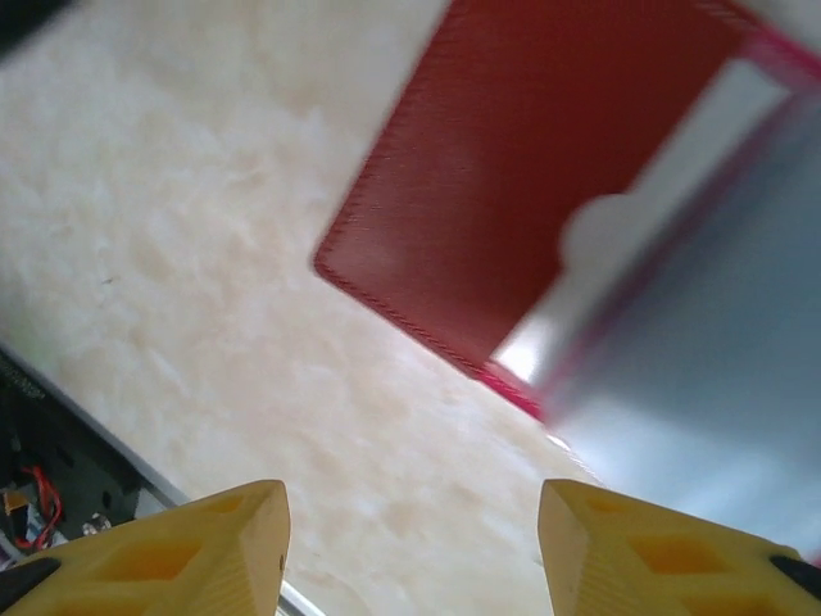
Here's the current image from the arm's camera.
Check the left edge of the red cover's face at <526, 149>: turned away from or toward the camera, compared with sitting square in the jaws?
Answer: away
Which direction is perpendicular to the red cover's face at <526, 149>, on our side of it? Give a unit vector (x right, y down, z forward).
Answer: [-0.35, 0.18, -0.92]
